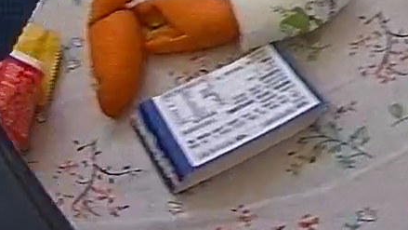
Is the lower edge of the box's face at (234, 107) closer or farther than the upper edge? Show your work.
Normal (right, down, forward): x=-0.22, y=-0.42, z=-0.88
Result: closer
